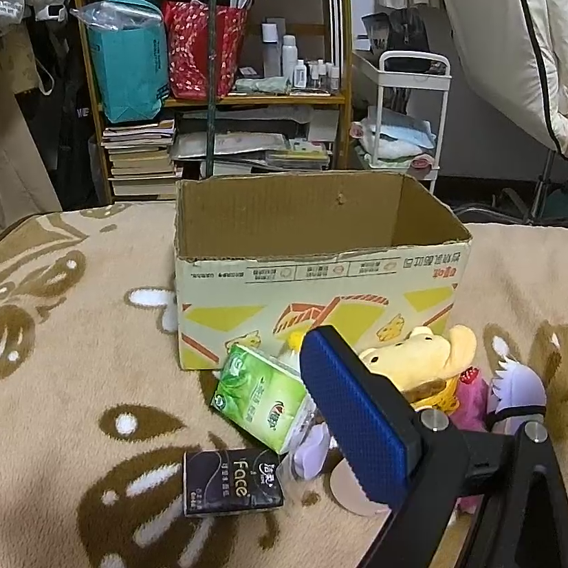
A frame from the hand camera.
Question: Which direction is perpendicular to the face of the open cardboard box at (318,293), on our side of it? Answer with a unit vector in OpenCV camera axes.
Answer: x=0.19, y=0.61, z=-0.77

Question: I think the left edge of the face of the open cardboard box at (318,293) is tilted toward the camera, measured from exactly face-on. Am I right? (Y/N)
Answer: Y

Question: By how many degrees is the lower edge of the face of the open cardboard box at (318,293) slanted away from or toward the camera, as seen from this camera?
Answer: 41° away.

